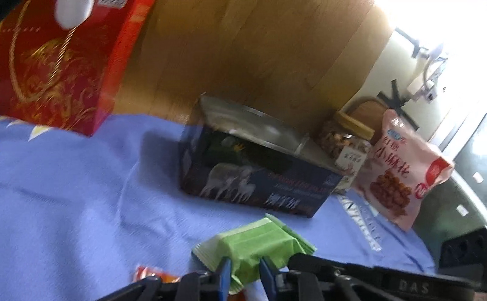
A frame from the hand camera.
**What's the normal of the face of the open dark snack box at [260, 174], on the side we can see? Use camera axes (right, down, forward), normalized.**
[0.26, 0.47, -0.84]

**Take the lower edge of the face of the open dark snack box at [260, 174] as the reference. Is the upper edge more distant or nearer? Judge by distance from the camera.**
nearer

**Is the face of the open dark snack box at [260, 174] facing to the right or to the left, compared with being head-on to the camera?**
right

